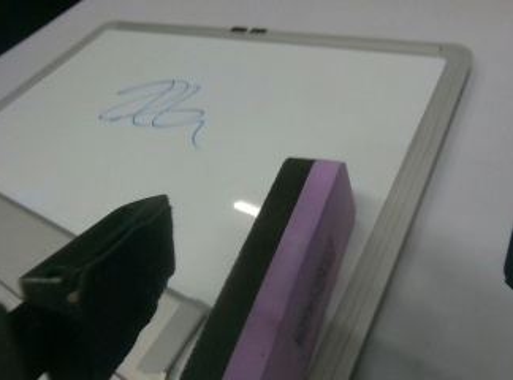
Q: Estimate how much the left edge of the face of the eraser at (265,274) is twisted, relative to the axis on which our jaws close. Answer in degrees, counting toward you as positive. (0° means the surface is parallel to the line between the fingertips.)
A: -11
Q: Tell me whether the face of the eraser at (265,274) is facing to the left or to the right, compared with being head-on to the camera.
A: Left.
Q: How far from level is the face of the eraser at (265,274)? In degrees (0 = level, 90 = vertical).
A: 2°.
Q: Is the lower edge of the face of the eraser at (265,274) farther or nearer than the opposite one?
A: Nearer.
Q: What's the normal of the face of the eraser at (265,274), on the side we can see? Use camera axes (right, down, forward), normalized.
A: (-0.29, -0.56, -0.77)
